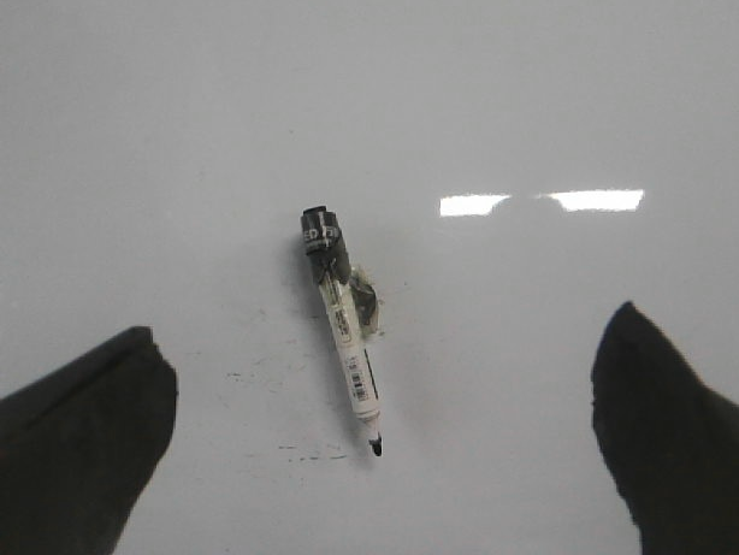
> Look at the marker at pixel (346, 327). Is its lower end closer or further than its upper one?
Further
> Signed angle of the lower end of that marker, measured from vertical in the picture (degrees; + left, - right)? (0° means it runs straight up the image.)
-14
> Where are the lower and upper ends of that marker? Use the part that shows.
(378, 455) and (316, 207)
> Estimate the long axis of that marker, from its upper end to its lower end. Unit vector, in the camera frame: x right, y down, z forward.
[0.24, 0.96, 0.15]
